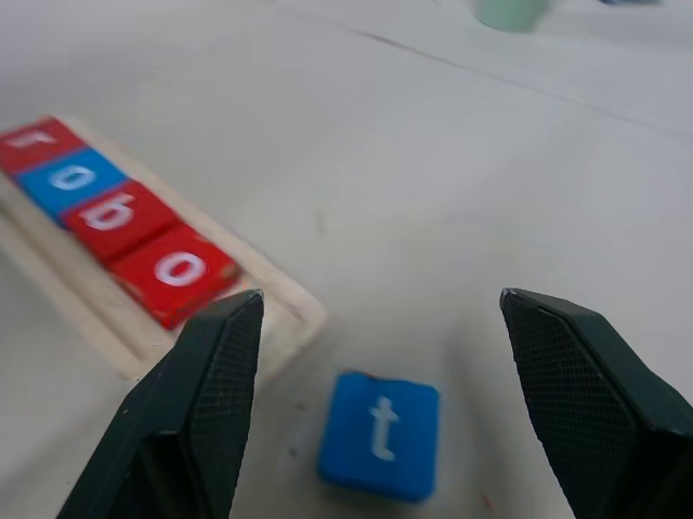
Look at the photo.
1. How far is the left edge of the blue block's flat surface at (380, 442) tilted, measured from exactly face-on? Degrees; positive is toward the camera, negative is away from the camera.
4
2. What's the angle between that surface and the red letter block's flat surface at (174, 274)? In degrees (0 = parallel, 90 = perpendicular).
6°.
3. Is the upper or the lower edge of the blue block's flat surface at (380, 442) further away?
Upper.
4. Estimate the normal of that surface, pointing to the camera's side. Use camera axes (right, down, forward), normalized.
[0.00, -0.66, -0.75]
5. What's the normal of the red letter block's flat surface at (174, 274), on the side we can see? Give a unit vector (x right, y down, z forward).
[0.09, -0.61, -0.79]
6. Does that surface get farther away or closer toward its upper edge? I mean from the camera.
Farther away.
